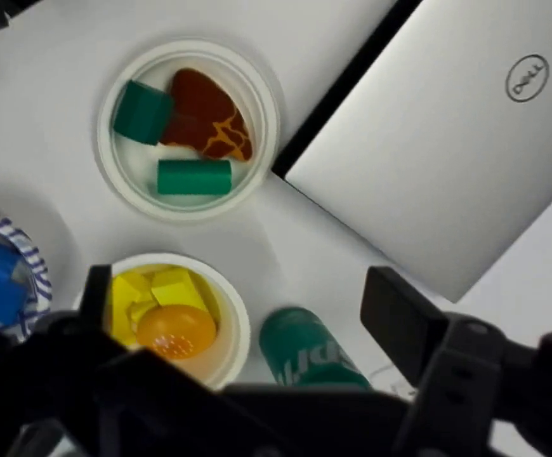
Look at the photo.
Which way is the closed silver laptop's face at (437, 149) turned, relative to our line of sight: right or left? right
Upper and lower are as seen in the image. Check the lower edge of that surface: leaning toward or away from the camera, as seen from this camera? away
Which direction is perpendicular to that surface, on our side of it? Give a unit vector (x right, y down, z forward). [0.30, 0.33, -0.90]
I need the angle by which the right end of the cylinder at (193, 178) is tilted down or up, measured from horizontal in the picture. 0 degrees
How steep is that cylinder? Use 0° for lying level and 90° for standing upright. 2 degrees
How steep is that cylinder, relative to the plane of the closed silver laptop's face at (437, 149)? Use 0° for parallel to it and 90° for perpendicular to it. 2 degrees
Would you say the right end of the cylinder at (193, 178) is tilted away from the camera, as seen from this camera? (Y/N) Y
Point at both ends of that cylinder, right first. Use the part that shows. (231, 178) and (156, 178)
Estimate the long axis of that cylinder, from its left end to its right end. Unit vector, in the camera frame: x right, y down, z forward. [0.94, -0.01, 0.34]
